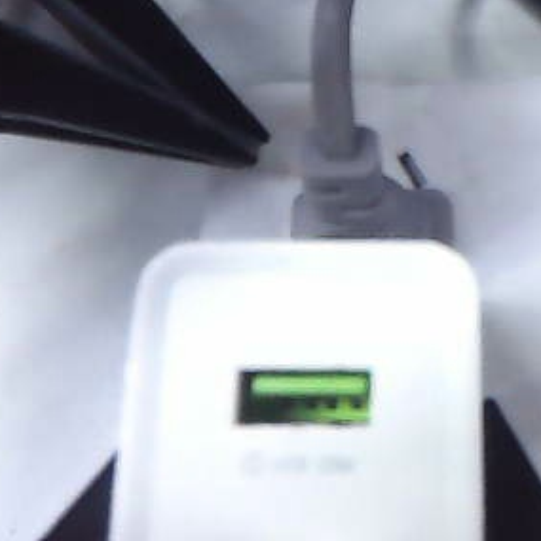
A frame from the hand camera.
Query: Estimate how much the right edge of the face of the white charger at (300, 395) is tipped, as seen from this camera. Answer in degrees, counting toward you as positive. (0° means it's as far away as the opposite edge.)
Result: 10
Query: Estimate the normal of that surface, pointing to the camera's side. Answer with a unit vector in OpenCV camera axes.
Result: (-0.21, -0.10, -0.97)
